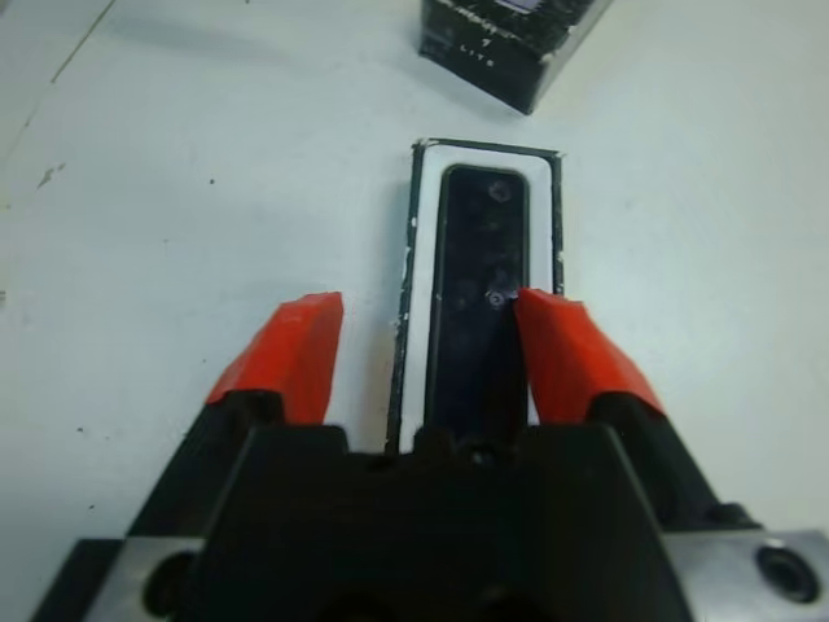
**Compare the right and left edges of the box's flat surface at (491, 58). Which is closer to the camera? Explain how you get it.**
Normal (right, down, forward): (-0.58, 0.77, -0.27)
Result: The right edge

